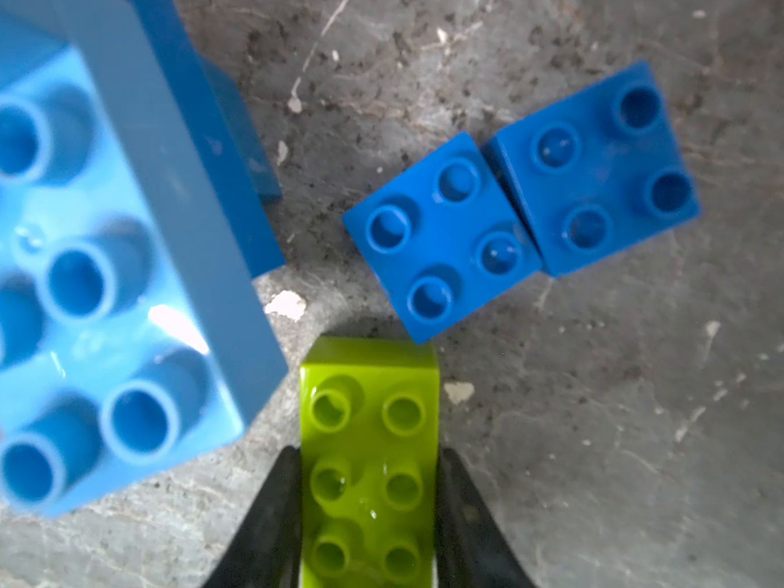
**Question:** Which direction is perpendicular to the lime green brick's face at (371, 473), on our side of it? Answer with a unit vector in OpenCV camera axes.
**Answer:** (0.01, 0.14, -0.99)

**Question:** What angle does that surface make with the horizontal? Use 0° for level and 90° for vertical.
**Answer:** 5 degrees

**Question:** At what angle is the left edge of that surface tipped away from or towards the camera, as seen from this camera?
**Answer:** away by 3 degrees

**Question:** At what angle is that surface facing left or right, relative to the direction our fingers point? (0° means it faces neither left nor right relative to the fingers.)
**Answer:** left by 2 degrees

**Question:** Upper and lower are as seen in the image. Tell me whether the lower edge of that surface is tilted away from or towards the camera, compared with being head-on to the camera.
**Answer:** away

